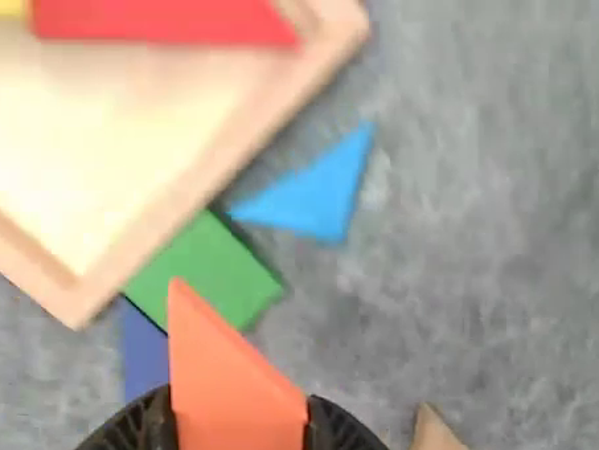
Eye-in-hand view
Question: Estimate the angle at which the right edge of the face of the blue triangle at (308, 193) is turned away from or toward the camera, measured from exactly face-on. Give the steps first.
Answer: Normal (right, down, forward): [0.15, 0.18, -0.97]
Result: Away from the camera by 9°.

